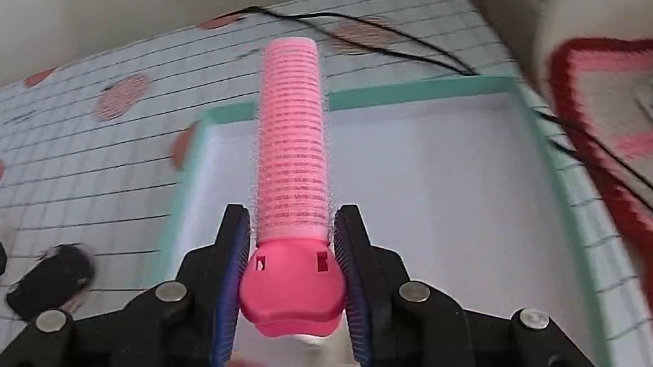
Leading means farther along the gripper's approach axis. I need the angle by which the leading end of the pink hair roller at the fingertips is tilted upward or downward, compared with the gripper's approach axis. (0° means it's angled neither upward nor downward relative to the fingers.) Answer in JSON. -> {"direction": "up", "degrees": 36}
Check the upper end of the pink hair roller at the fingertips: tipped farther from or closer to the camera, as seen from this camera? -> Farther
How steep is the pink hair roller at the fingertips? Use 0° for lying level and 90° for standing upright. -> 8°
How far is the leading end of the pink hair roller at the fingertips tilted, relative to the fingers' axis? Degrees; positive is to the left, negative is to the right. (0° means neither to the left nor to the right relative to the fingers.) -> 0
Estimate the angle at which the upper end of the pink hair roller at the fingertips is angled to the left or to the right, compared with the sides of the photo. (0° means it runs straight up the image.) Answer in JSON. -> {"direction": "left", "degrees": 1}
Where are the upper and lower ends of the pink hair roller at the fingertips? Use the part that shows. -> (289, 38) and (293, 336)
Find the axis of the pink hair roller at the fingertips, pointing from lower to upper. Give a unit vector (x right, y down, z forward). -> [-0.06, -0.88, 0.48]
